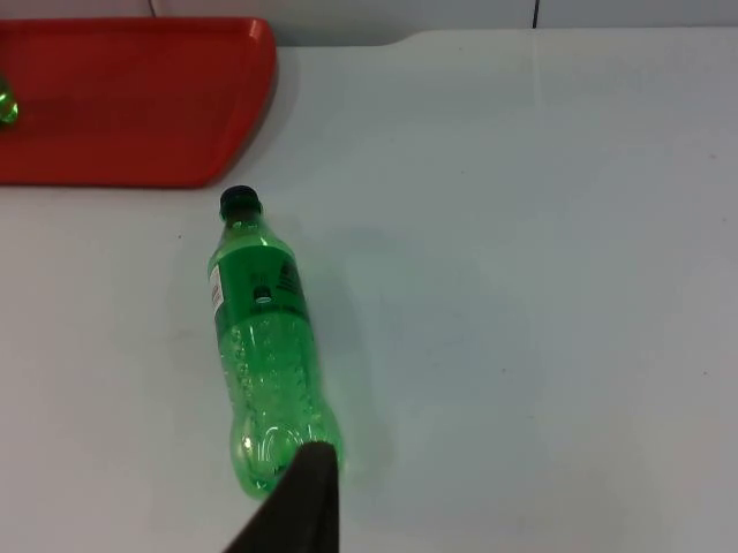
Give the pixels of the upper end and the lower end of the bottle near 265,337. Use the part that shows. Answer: 239,186 and 290,491
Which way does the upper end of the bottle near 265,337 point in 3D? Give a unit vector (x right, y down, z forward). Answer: (-0.23, -0.67, 0.70)
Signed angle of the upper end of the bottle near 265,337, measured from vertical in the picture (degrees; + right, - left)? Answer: -10
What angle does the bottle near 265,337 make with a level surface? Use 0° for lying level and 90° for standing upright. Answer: 4°
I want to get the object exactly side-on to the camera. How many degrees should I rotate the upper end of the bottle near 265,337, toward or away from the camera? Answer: Turn it 44° toward the camera
